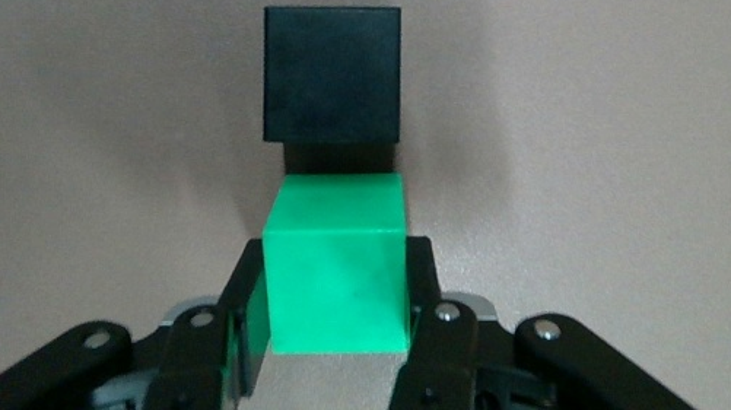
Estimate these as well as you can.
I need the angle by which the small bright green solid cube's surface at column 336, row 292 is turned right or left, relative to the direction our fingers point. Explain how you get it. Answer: Normal (right, down, forward): (-0.03, 0.33, -0.94)
Fingers: (0.01, -0.36, 0.93)
Result: 1° left
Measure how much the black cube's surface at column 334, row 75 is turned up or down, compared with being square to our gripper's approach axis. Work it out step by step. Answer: Normal (right, down, forward): (-0.02, 0.26, -0.96)
Fingers: (0.01, -0.36, 0.93)
Result: 6° up
